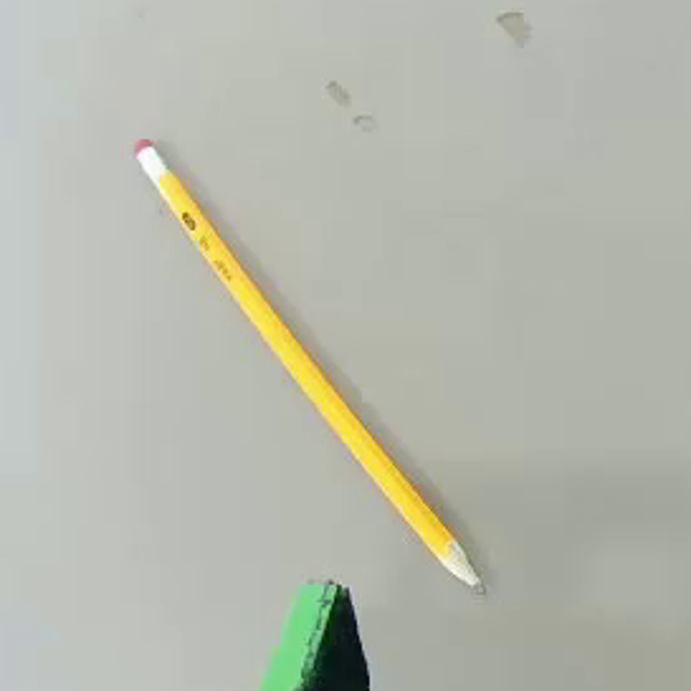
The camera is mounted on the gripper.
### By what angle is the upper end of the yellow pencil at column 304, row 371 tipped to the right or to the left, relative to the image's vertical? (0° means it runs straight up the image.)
Left by 37°

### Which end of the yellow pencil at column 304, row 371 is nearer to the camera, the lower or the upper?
Lower

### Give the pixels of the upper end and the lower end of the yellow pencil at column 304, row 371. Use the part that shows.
column 138, row 142 and column 482, row 590

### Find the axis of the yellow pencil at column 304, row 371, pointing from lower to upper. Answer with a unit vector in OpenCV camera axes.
x=-0.59, y=-0.74, z=0.32

